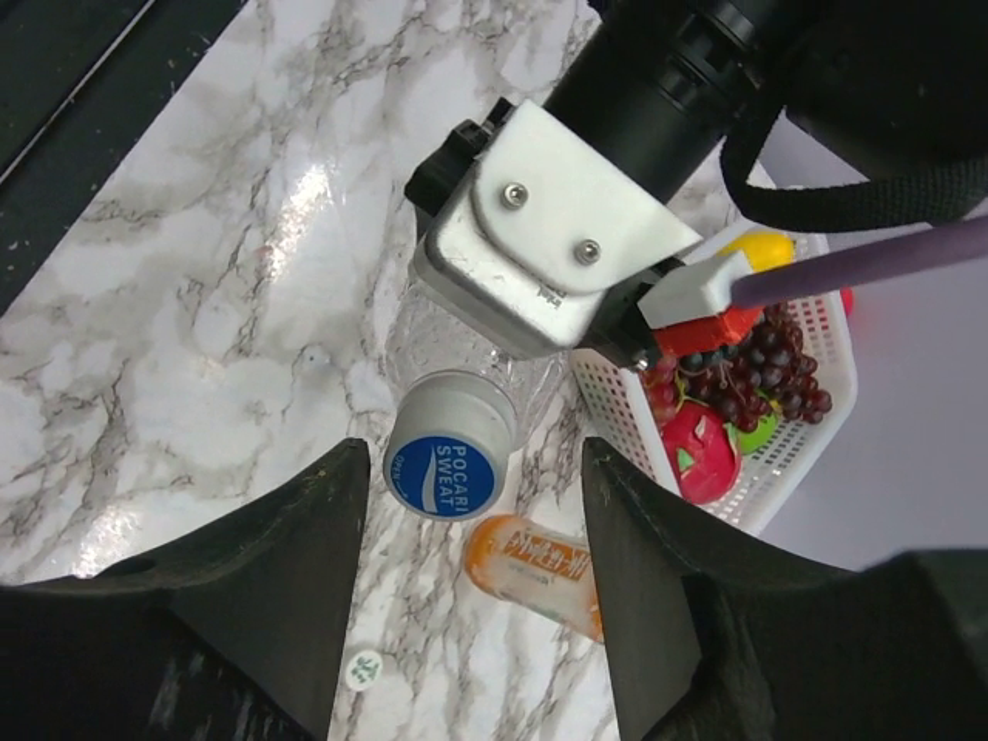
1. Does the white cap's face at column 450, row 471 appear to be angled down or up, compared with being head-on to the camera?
down
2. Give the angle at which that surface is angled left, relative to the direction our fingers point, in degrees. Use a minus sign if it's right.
7
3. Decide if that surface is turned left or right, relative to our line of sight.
left
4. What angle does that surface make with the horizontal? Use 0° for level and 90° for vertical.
49°
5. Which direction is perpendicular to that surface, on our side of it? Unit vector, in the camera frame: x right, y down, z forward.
x=-0.11, y=0.42, z=-0.90
